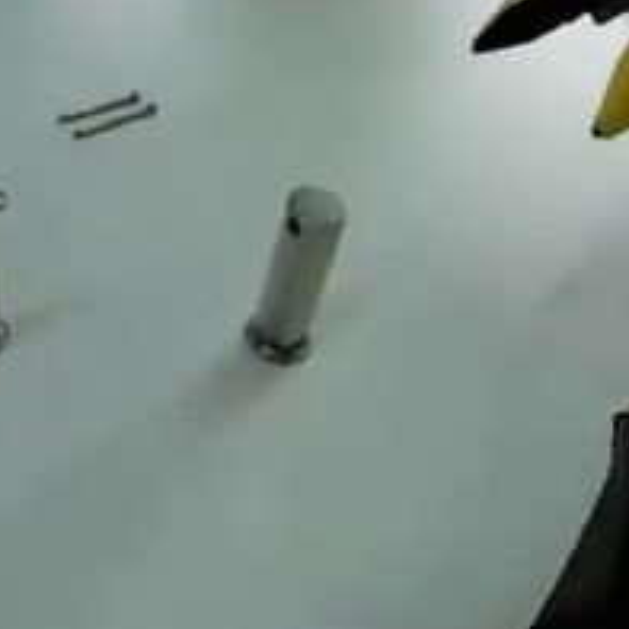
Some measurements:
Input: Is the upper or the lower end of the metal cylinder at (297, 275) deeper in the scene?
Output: The lower end.
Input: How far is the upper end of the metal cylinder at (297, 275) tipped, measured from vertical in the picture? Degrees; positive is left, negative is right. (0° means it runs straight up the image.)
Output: -18
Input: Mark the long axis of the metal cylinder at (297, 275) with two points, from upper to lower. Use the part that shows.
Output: (324, 189) and (269, 360)
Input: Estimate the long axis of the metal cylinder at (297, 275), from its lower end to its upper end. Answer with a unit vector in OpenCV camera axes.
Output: x=0.24, y=-0.68, z=-0.69
